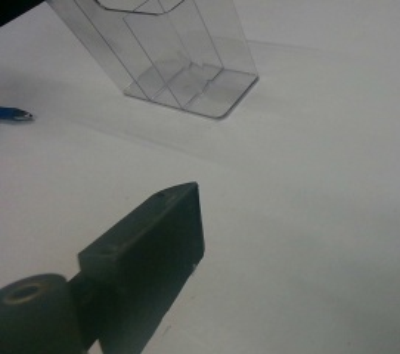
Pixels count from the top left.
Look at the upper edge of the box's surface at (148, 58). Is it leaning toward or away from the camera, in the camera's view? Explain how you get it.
Normal (right, down, forward): [-0.55, 0.79, -0.28]
Result: Toward the camera.
